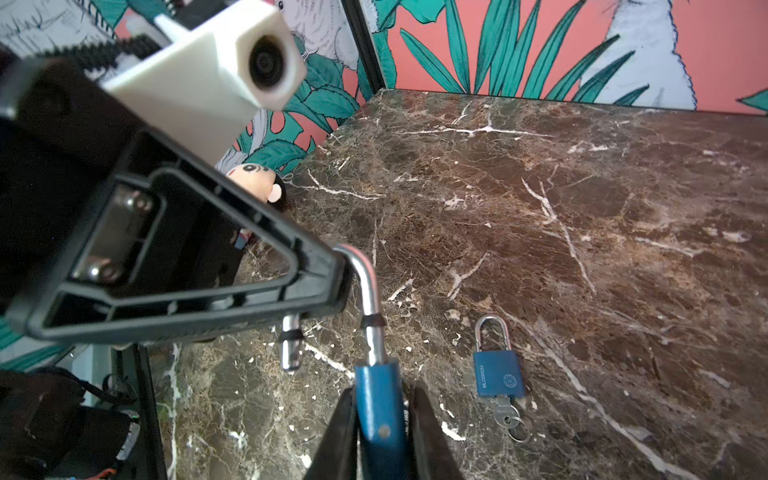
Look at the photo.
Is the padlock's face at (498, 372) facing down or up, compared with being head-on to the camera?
up
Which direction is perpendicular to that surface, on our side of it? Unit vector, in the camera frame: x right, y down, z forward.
x=-0.32, y=-0.61, z=-0.72
